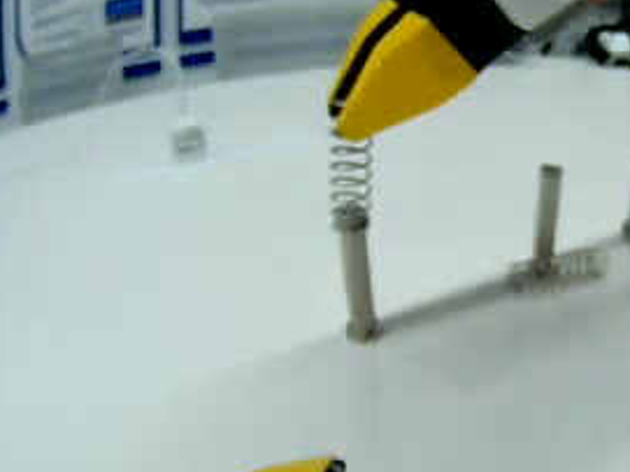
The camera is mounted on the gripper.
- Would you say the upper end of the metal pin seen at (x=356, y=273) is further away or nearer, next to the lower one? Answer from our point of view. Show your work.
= Ends: upper (x=351, y=205); lower (x=365, y=342)
Axis, lower to upper (right, down, forward): x=-0.11, y=-0.90, z=-0.42
Result: Nearer
